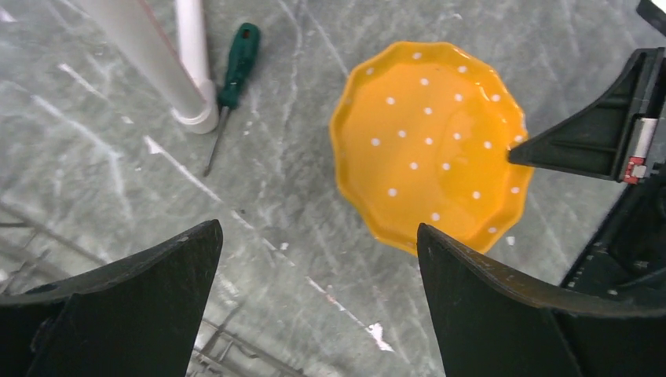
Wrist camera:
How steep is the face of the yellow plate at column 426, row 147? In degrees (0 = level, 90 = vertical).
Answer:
7°
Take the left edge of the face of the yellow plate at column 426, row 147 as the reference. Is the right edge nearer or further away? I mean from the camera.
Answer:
further away
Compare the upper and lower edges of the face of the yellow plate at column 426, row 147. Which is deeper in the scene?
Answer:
upper
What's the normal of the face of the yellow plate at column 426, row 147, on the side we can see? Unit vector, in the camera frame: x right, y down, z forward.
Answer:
(0.24, -0.12, -0.96)
